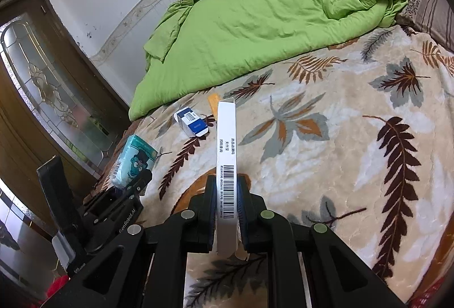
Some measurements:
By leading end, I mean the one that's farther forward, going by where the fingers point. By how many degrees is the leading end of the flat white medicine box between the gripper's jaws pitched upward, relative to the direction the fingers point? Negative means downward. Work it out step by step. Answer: Ends: upper <226, 97>; lower <226, 257>
Axis, lower to upper (right, down, forward): x=0.00, y=-0.96, z=0.27
Fingers: x=-0.02, y=-0.36, z=0.93
Result: 53
